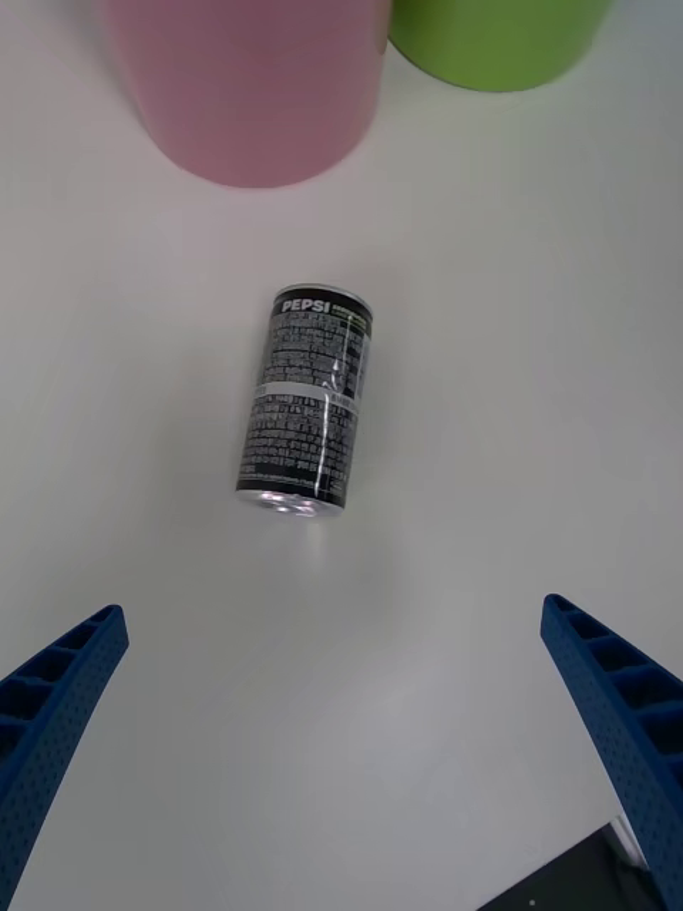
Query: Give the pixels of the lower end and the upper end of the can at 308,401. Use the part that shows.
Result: 290,513 and 326,286
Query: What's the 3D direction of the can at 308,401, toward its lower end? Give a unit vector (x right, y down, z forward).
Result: [-0.14, 0.97, -0.21]
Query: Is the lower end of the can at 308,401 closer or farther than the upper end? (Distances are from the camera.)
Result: closer
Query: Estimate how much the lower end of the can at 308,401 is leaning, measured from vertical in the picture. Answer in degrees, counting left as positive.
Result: 9
